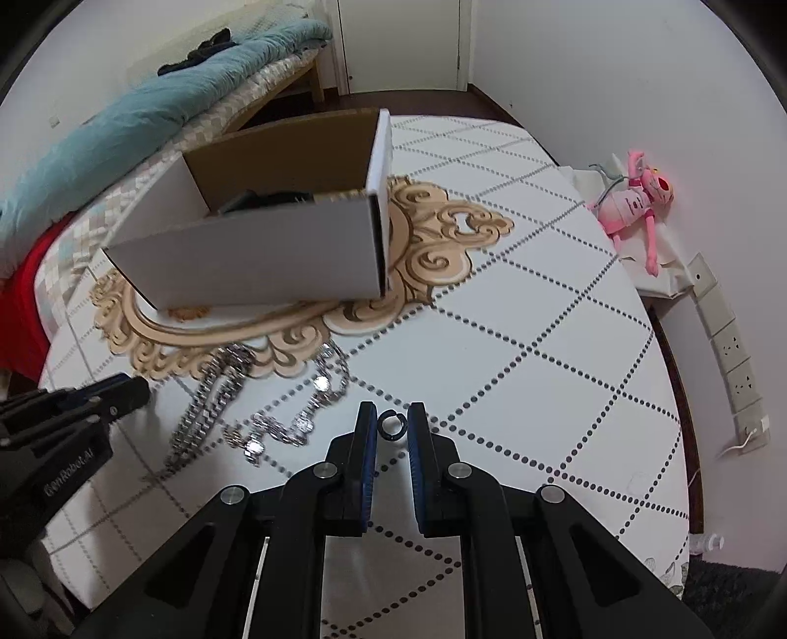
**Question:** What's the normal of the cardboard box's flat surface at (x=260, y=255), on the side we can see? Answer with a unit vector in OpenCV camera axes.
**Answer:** (0.00, 0.84, -0.54)

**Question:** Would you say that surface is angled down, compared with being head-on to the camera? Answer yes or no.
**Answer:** yes

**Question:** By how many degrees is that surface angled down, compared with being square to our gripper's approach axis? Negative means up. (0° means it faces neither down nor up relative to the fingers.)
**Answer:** 45

